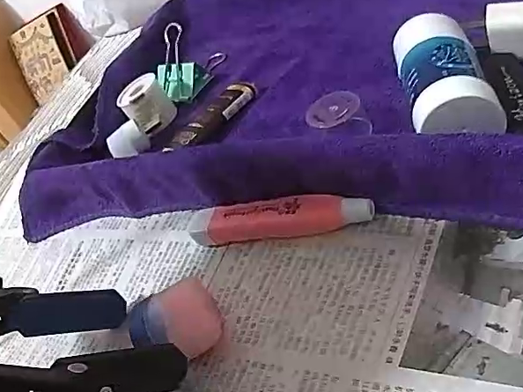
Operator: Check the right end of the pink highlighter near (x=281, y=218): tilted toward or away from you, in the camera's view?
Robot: toward
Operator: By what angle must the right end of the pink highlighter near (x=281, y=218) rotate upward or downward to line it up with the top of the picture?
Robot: turn it 7° down
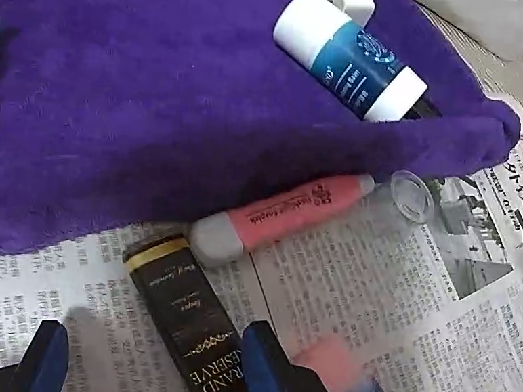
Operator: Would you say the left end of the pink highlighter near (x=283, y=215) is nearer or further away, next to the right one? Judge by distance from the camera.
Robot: nearer
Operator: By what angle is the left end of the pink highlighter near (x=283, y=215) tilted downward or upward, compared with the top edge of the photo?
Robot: 22° down
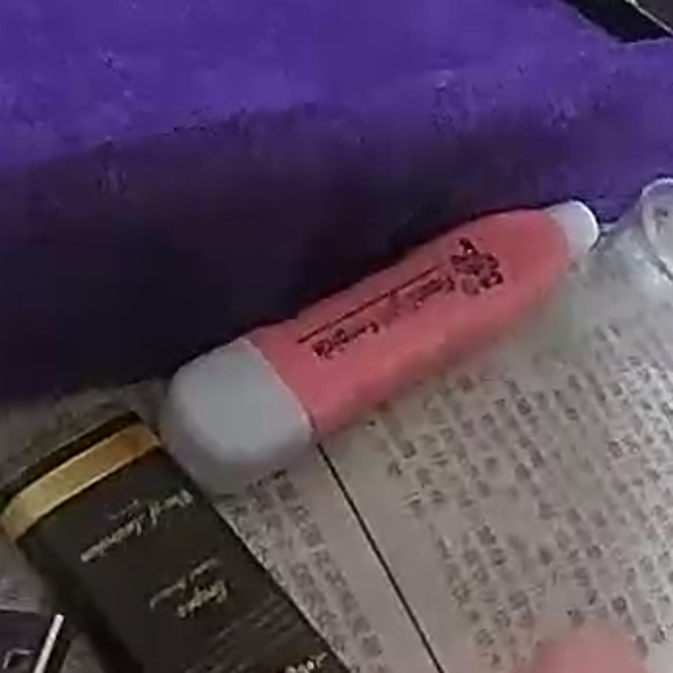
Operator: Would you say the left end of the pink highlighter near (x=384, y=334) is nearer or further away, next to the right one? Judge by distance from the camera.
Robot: nearer
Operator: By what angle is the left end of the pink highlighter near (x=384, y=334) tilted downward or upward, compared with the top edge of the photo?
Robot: 30° down
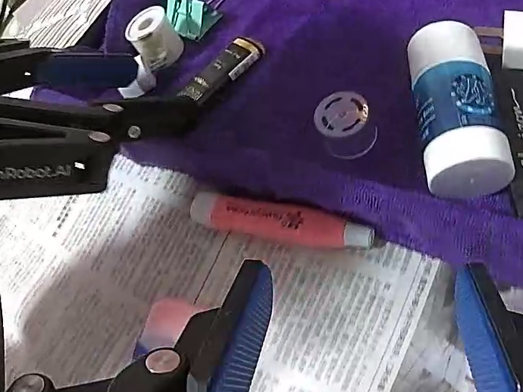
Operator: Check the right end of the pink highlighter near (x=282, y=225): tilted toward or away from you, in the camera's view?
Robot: toward
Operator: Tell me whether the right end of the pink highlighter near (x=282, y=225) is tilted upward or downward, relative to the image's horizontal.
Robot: down
